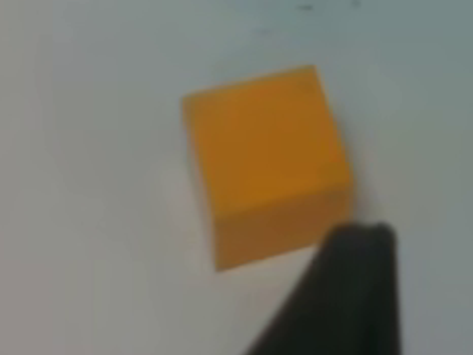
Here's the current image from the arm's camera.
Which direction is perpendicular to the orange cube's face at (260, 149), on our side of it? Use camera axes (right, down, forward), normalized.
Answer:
[-0.01, -0.43, -0.90]
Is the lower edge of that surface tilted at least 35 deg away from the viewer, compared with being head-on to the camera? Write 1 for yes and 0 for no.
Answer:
0
